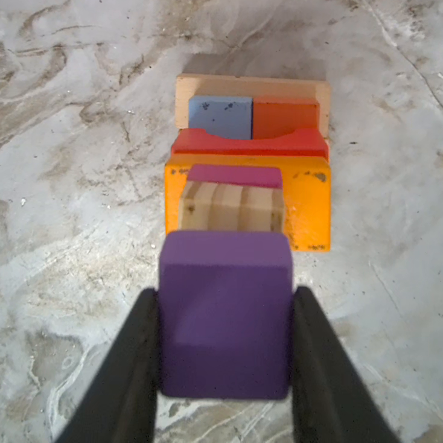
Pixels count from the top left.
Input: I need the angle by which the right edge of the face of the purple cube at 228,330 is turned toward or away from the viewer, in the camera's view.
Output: Toward the viewer by 4 deg
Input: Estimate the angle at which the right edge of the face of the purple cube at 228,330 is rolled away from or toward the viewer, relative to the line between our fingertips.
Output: Toward the viewer by 4 deg
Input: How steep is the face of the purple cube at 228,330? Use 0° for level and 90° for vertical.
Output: 6 deg
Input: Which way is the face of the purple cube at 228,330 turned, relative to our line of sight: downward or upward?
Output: Downward
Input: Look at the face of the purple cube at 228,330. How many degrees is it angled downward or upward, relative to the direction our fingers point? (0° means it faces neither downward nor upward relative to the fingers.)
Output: Upward by 27 deg
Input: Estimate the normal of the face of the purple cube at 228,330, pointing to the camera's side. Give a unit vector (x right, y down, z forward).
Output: x=-0.07, y=0.31, z=-0.95
